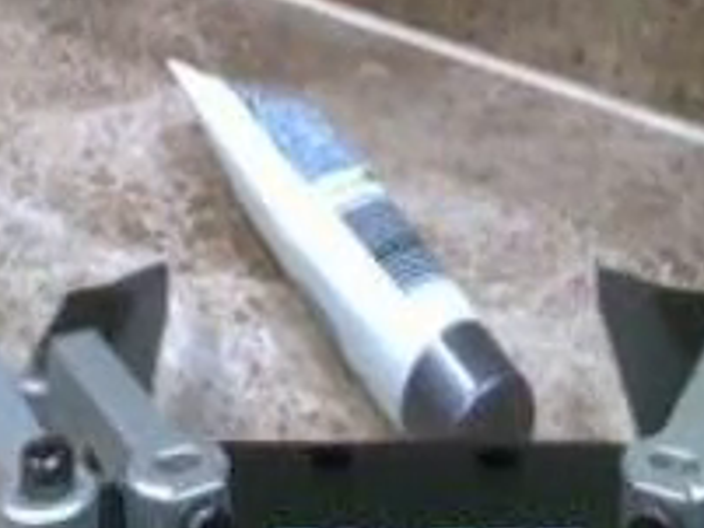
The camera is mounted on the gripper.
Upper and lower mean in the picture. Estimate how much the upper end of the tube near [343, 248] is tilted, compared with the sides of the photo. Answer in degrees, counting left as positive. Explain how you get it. Ends: upper [185, 42]; lower [511, 463]
Result: 38
